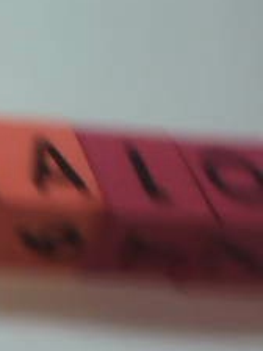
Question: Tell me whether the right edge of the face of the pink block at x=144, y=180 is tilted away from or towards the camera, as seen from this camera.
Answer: Away.

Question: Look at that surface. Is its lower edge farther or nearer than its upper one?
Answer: Nearer.

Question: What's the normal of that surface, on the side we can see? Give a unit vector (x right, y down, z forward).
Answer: x=0.36, y=-0.67, z=-0.65

